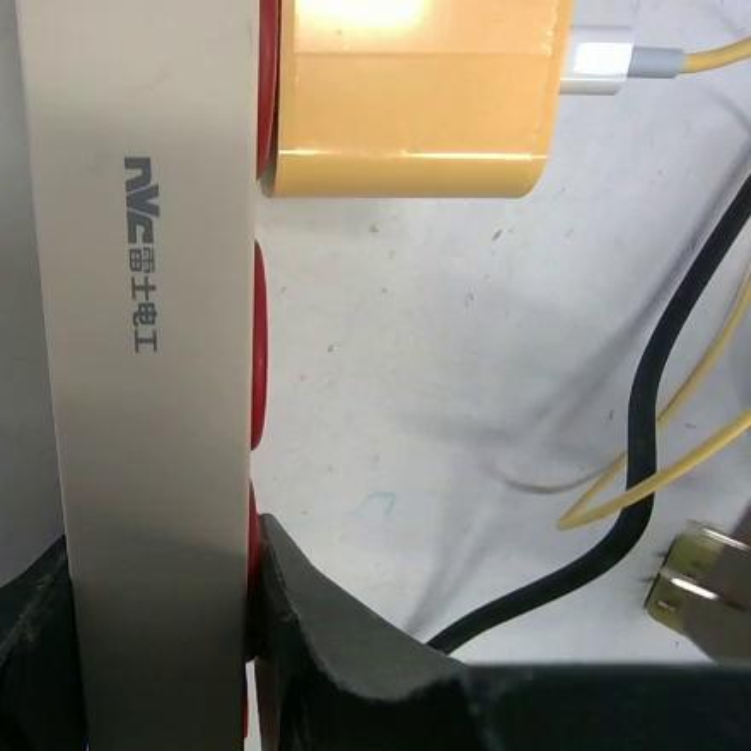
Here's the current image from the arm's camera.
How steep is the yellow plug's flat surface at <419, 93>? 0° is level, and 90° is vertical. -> 23°
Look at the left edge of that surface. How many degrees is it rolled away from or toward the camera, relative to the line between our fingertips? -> 5° toward
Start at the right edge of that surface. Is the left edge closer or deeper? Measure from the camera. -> Closer
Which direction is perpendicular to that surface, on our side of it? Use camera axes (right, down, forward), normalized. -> (0.30, 0.34, -0.89)
